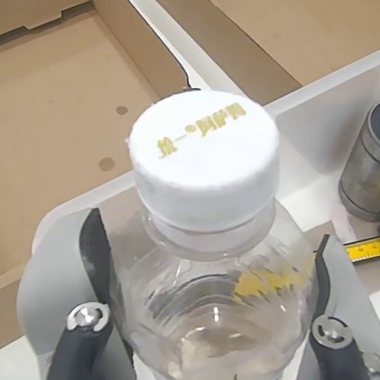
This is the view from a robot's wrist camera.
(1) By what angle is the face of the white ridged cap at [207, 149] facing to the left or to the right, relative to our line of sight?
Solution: 1° left
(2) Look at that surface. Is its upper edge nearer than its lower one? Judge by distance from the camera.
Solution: no
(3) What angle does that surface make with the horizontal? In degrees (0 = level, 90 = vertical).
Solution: 5°
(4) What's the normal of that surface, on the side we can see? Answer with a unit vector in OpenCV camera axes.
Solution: (-0.06, -0.61, -0.79)
